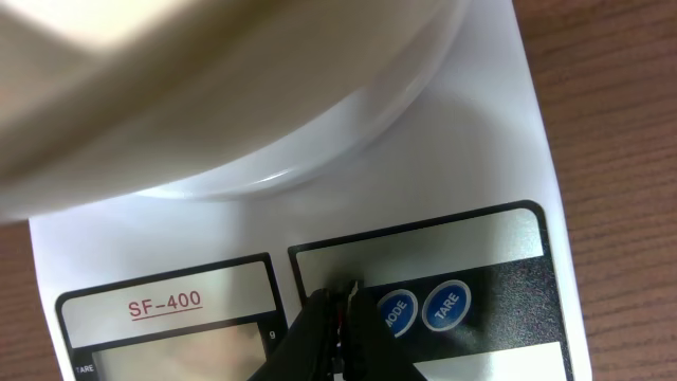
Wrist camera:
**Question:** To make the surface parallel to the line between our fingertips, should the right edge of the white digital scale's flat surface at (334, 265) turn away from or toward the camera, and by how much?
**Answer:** Turn it 5° away from the camera.

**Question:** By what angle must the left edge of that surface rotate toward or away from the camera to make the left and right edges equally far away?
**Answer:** Turn it 6° toward the camera.

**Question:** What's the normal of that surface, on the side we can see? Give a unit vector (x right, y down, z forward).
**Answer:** x=-0.10, y=0.05, z=-0.99

